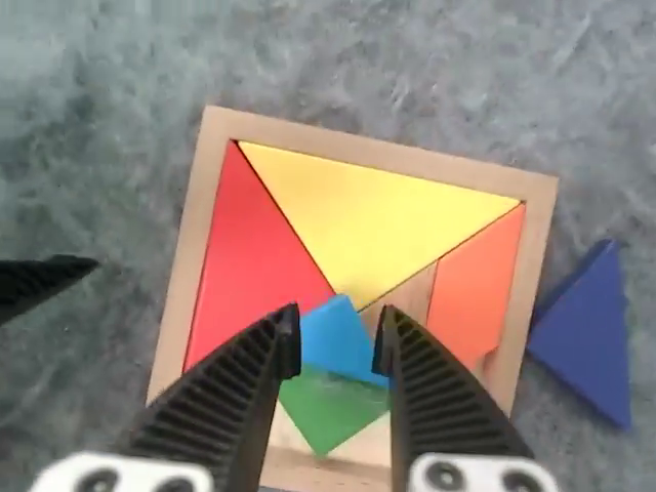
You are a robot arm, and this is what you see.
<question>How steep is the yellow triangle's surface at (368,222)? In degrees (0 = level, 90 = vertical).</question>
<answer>2 deg</answer>
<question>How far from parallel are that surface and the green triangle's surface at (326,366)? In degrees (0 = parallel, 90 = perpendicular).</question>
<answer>6 deg</answer>
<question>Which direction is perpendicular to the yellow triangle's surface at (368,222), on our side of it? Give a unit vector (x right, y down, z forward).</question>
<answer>[0.00, 0.02, -1.00]</answer>
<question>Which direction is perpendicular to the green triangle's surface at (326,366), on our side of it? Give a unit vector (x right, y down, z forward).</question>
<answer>[-0.01, 0.13, -0.99]</answer>
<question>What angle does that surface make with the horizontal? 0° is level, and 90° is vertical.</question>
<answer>6 deg</answer>
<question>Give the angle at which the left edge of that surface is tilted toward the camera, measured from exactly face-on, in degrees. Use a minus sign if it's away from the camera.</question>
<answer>-1</answer>
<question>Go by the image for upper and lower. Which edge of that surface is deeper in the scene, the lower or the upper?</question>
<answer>the lower edge</answer>
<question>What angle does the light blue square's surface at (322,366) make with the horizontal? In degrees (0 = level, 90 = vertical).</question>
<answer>6 deg</answer>
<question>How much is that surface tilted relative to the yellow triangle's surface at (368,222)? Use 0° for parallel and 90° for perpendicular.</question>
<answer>6 deg</answer>
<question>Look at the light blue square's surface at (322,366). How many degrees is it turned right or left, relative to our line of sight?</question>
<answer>2 deg left</answer>
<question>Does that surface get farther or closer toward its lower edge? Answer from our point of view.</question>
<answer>farther</answer>
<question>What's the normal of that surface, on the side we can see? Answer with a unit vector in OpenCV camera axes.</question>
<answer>[-0.02, 0.13, -0.99]</answer>
